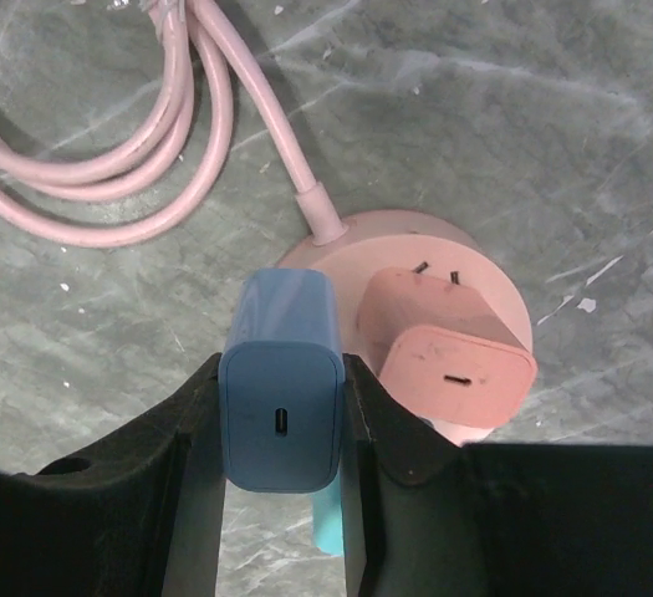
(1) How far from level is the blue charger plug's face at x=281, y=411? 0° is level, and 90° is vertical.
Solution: 5 deg
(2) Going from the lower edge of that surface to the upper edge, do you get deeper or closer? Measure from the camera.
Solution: closer
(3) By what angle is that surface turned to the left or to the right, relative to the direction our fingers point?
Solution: 0 deg
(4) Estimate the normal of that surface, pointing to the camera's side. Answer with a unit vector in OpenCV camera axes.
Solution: (0.03, 0.36, -0.93)
